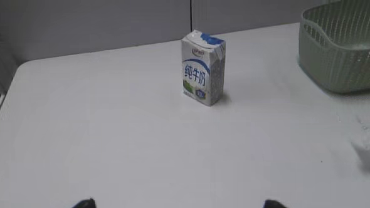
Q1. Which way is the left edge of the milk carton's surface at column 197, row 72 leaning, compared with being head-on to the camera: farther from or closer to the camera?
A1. Farther

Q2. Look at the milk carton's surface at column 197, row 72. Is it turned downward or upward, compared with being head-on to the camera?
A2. Down

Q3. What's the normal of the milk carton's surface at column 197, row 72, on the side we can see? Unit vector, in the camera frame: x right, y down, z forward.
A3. x=-0.69, y=0.43, z=-0.58

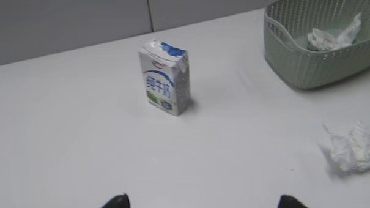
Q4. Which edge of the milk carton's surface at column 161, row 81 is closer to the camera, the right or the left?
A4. The right edge

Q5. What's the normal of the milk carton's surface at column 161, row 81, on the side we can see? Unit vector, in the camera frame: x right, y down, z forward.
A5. x=-0.58, y=0.55, z=-0.60

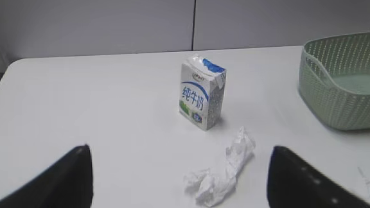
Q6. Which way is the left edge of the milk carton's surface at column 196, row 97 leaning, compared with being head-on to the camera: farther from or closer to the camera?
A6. Farther

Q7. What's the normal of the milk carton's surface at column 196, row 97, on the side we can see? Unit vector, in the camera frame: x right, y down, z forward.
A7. x=-0.71, y=0.38, z=-0.59

